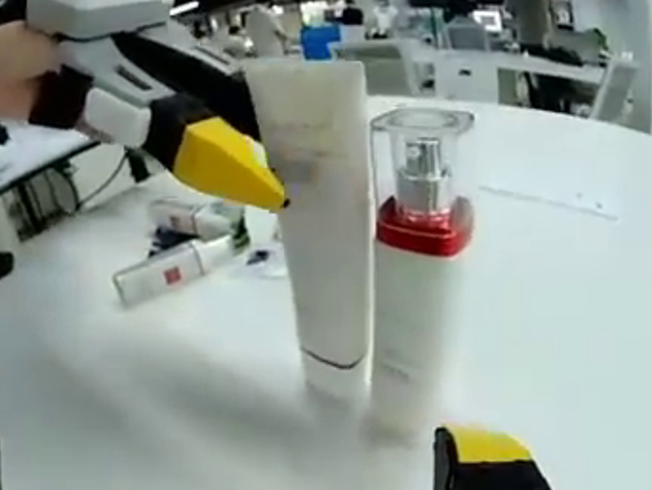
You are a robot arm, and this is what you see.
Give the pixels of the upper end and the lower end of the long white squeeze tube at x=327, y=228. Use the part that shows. x=301, y=53 and x=338, y=406
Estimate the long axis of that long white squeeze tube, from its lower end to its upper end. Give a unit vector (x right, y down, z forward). x=-0.09, y=-0.88, z=-0.47
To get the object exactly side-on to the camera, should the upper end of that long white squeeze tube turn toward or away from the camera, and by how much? turn it 31 degrees away from the camera
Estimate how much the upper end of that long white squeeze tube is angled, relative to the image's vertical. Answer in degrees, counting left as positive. 6
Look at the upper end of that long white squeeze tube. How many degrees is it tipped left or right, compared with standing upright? 0 degrees
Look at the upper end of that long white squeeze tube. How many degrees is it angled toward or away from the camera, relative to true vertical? 2 degrees away
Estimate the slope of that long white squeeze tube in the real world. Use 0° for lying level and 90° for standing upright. 88 degrees
